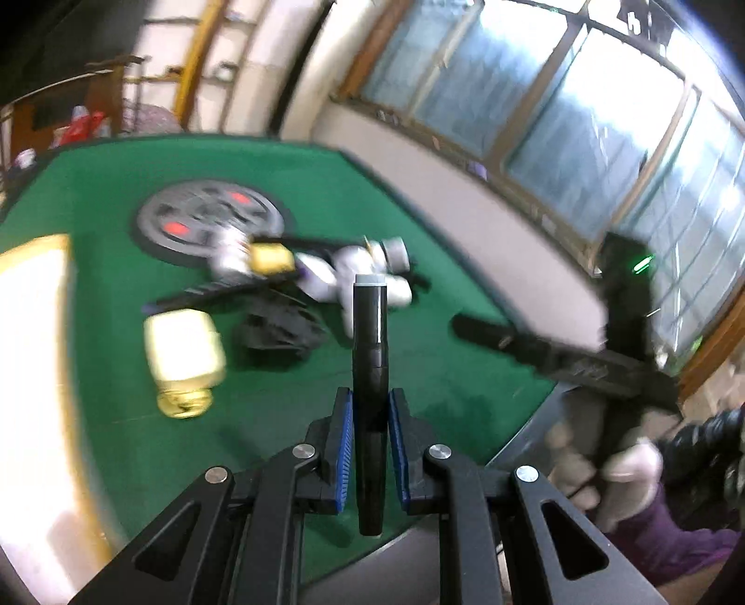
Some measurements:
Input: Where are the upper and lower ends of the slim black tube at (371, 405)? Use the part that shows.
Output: (370, 274) and (371, 535)
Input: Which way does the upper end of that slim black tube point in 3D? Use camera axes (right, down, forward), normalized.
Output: [-0.01, -0.99, 0.12]
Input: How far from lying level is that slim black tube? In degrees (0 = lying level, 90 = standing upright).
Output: 38°
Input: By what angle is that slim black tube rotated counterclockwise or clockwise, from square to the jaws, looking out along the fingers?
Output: 1° counterclockwise
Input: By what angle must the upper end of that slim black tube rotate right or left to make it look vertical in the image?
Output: 0°
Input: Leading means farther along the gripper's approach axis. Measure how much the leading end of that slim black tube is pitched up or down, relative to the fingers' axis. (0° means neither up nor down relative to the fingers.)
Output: 72° up
